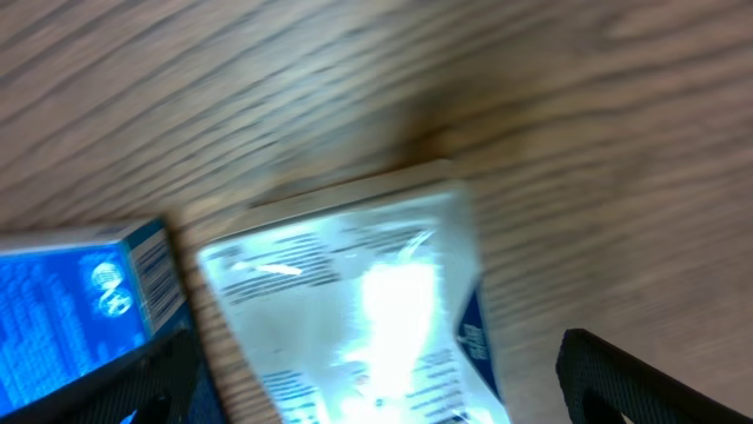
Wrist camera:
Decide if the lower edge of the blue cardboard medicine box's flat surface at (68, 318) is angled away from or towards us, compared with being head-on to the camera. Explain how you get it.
Normal (right, down, forward): (-0.03, 0.19, -0.98)
Result: away

